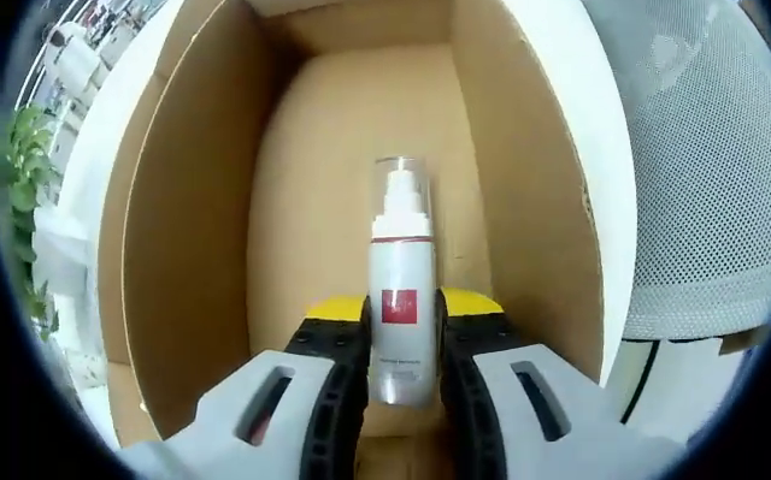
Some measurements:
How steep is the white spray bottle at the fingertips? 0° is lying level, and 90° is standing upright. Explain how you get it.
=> Ends: upper x=400, y=158; lower x=402, y=406
Axis, lower to upper (right, down, forward): (0.01, -0.97, 0.26)
Up: (-0.10, -0.13, -0.99)
Result: 8°.
